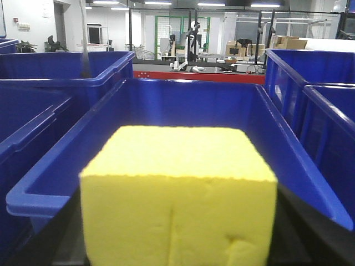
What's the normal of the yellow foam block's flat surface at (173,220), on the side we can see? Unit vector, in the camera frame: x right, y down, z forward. (0.01, 0.40, -0.92)
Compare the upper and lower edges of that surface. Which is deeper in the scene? The lower edge
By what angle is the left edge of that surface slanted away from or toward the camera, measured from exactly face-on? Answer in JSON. {"direction": "none", "degrees": 0}
